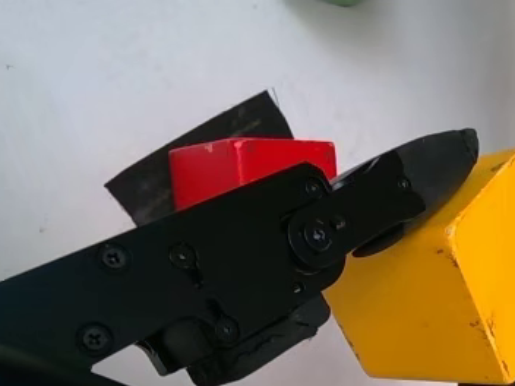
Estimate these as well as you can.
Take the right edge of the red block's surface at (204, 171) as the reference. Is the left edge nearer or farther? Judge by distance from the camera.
farther
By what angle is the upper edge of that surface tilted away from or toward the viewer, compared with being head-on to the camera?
toward by 6 deg
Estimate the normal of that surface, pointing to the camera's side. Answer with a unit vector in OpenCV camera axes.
(-0.82, 0.07, -0.57)
